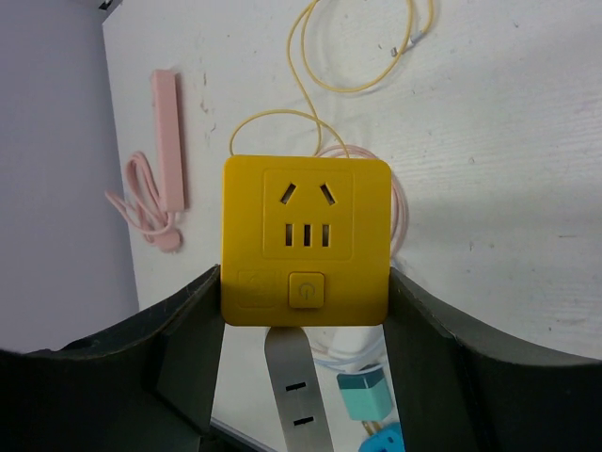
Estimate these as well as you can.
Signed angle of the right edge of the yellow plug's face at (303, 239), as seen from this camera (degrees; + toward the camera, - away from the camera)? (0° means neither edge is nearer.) -3
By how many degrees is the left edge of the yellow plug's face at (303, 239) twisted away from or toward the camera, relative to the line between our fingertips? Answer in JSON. {"direction": "toward", "degrees": 4}
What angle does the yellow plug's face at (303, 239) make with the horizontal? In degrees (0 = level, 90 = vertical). 47°
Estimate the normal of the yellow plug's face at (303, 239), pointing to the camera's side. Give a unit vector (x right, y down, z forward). [0.05, -0.03, -1.00]
